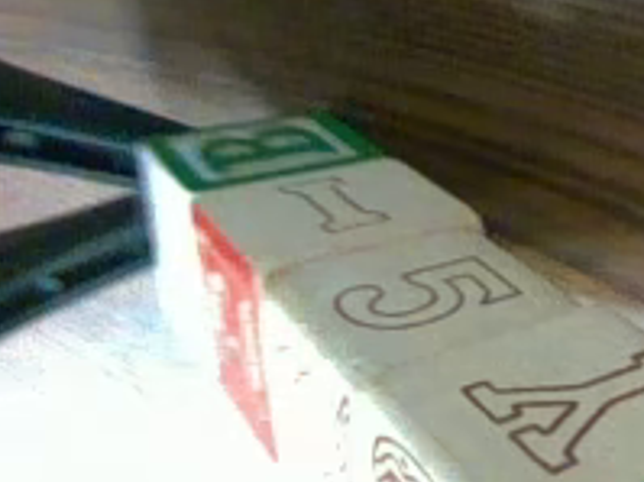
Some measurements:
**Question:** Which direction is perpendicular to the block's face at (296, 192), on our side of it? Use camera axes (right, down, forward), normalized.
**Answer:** [-0.10, -0.89, -0.44]

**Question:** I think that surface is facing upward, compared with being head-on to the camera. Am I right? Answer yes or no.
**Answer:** yes

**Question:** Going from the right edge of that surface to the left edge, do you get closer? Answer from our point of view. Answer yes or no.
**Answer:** no

